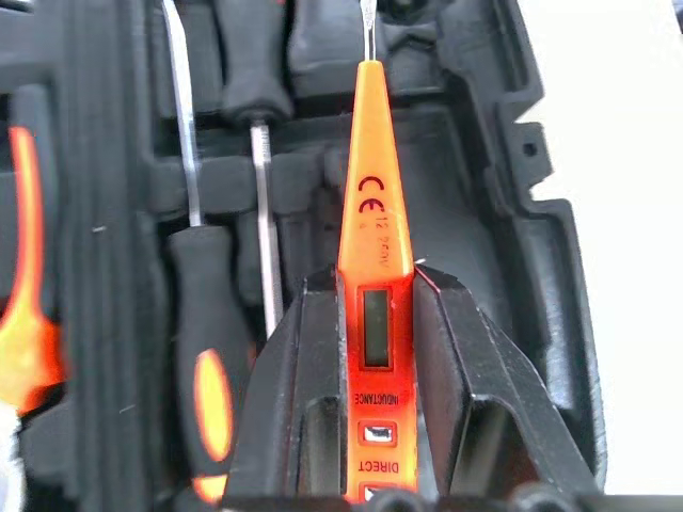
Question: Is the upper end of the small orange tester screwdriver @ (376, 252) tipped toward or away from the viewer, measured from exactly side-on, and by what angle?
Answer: Away by 9°

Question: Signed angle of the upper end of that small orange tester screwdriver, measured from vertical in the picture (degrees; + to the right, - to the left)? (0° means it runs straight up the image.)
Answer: -2

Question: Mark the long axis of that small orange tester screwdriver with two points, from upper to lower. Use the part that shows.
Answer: (369, 0) and (382, 502)

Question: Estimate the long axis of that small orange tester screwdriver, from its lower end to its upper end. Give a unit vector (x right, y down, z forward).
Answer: x=-0.02, y=-0.99, z=0.11

